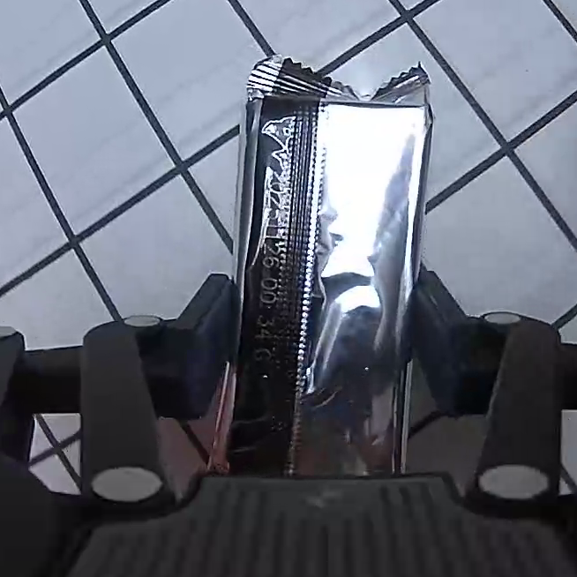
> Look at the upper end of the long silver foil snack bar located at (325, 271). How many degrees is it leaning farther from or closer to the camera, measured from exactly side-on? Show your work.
Ends: upper (338, 61); lower (312, 480)
Axis, lower to upper (right, down, forward): [0.06, -1.00, -0.06]
Result: 2 degrees closer
